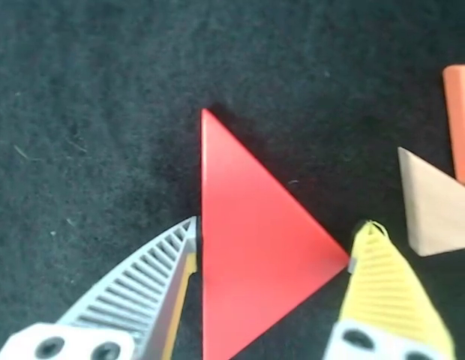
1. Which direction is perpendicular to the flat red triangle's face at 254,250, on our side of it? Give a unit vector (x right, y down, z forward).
x=-0.01, y=0.31, z=-0.95
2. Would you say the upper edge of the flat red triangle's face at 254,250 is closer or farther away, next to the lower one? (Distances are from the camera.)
Closer
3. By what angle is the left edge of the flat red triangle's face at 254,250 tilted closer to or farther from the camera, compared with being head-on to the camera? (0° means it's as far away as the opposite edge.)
Closer by 3°
